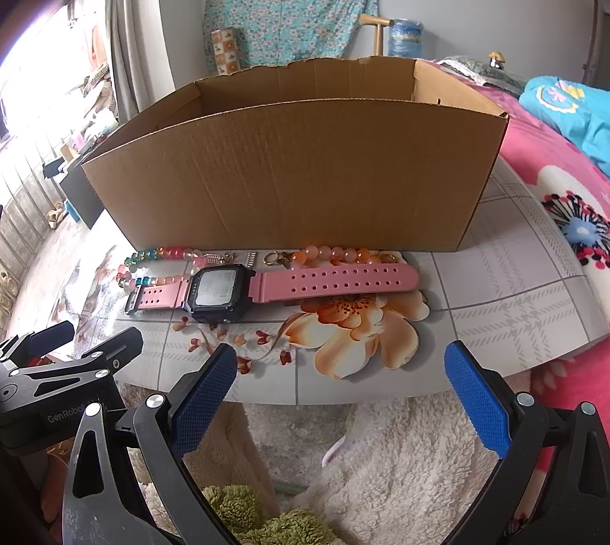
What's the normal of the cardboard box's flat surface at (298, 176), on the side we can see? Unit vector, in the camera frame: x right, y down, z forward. [-0.12, 0.83, -0.55]
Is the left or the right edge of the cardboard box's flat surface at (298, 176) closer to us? Right
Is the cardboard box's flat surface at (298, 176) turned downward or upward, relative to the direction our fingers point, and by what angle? Down by 42 deg
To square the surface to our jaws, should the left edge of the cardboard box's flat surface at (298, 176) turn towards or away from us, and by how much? Turn it towards us by 2 deg
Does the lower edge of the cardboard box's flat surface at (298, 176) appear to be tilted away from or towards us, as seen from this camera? Away
